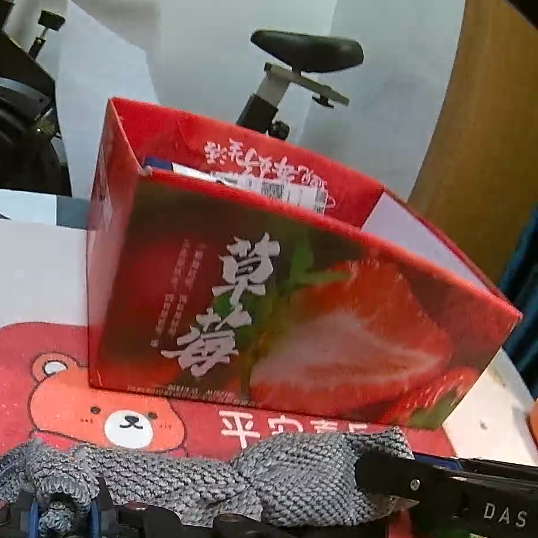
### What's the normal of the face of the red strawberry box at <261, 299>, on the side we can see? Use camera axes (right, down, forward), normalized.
[0.31, 0.50, -0.81]

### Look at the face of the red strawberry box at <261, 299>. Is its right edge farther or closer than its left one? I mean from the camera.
farther

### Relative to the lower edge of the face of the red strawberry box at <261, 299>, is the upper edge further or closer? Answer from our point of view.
closer

